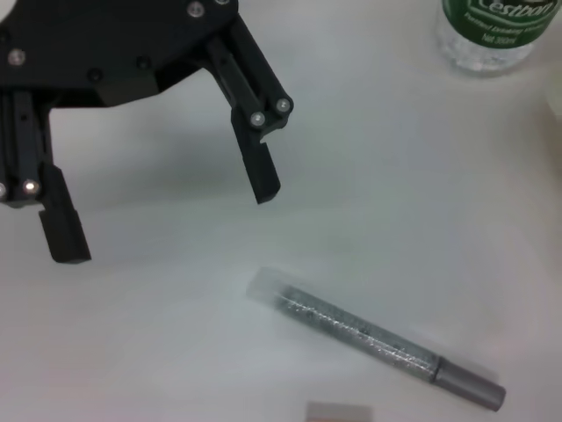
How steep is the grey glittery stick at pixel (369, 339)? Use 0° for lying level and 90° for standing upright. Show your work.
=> Ends: left (252, 284); right (503, 402)
Axis, right to left (right, down, forward): [-0.90, -0.39, 0.21]
Up: [-0.04, -0.33, -0.94]
Result: 2 deg
